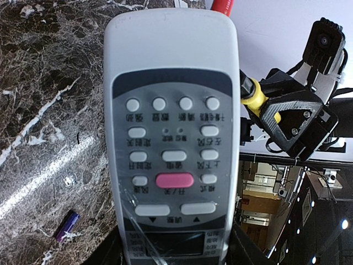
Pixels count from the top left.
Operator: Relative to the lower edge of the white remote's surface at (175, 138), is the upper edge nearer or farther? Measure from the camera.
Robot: nearer
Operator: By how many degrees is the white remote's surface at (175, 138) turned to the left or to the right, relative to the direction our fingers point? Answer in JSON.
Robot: {"direction": "right", "degrees": 1}
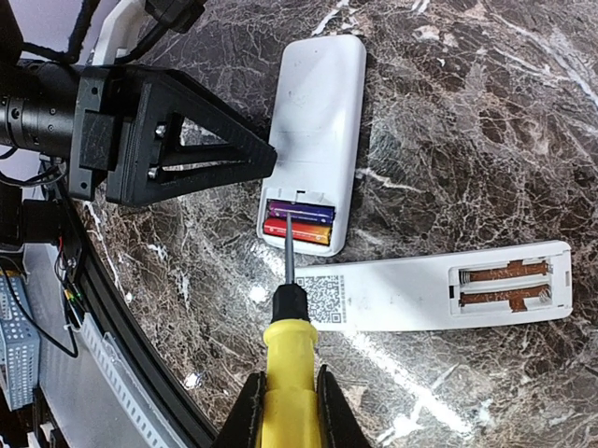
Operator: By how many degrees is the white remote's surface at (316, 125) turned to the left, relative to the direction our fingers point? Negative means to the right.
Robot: 33
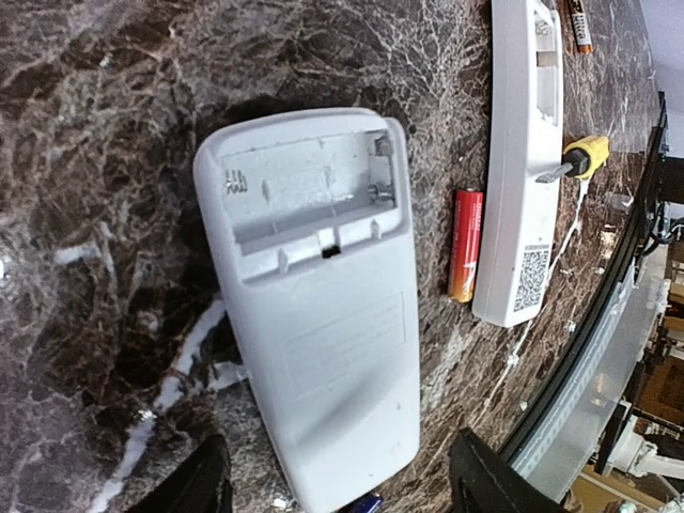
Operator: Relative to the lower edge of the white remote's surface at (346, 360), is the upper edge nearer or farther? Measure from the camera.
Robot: nearer
